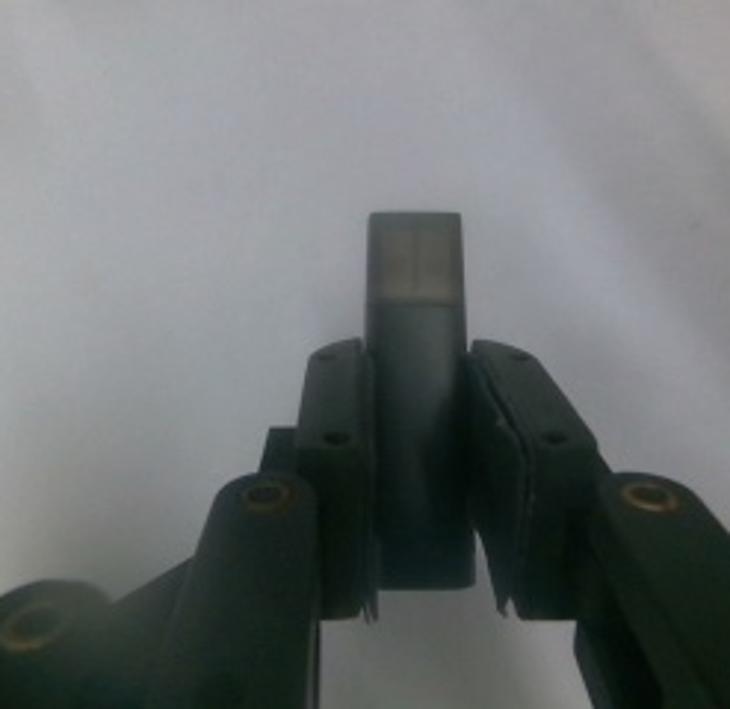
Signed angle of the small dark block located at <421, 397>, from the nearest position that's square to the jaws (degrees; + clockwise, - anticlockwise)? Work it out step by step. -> Ends: upper <415, 211>; lower <427, 589>
Axis, lower to upper (right, down, forward): [-0.02, -1.00, 0.08]
Fingers: [-0.01, -0.31, 0.95]
Result: -2
